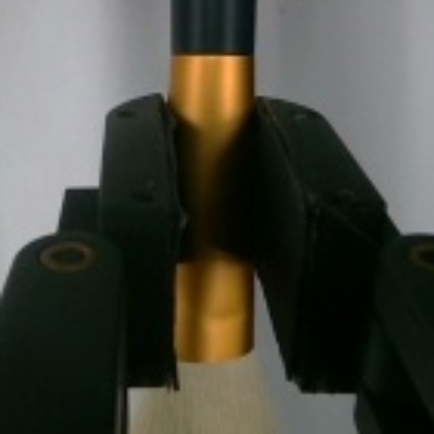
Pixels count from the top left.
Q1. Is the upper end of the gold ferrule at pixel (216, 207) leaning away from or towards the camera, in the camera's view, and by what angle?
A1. 13° towards the camera

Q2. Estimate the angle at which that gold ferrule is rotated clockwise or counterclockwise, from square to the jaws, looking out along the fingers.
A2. 2° counterclockwise

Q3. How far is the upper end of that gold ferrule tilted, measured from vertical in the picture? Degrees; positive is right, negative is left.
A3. -1

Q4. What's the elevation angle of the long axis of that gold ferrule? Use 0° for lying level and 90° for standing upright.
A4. 1°

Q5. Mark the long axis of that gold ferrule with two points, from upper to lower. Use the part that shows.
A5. (214, 57) and (219, 362)

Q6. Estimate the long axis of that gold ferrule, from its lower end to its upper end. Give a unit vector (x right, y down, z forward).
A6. x=-0.01, y=-0.97, z=-0.23

